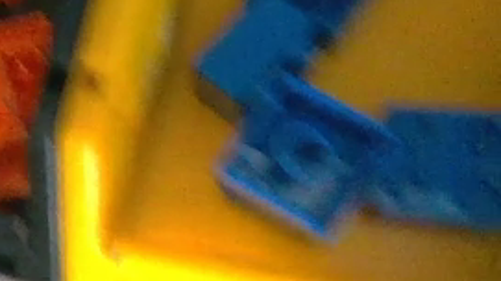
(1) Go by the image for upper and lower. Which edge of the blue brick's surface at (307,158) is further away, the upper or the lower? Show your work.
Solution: Normal (right, down, forward): x=0.14, y=-0.23, z=-0.96
Result: Upper.
